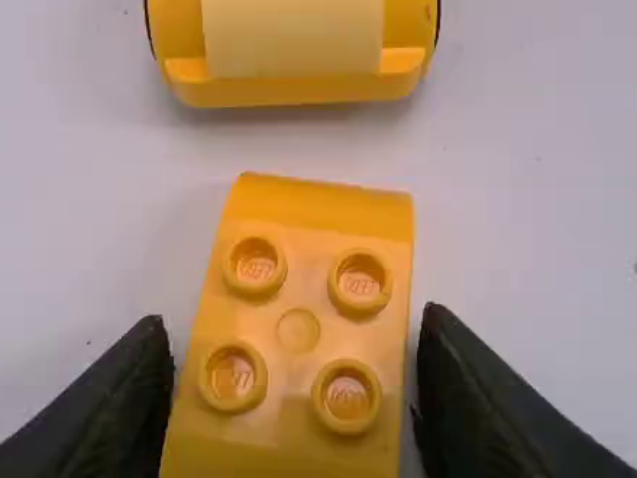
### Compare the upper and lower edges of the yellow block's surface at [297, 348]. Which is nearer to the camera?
Lower

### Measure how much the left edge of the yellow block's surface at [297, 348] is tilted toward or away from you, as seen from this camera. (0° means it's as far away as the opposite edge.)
2° away

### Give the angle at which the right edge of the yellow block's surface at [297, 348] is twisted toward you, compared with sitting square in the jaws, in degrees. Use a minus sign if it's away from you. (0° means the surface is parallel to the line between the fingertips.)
3

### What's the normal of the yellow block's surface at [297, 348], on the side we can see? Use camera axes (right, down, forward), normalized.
(-0.01, -0.33, -0.94)

